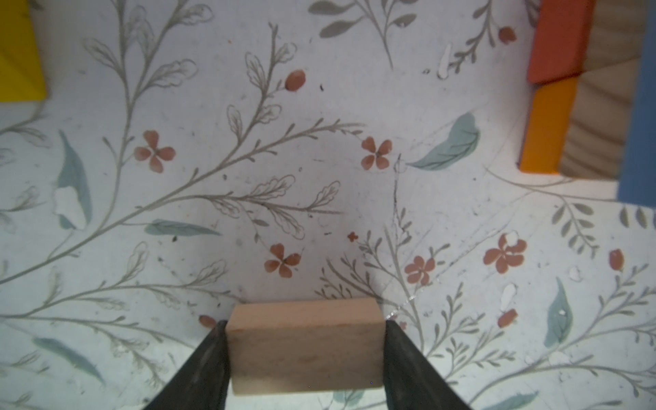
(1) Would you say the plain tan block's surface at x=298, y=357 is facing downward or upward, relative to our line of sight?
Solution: Downward.
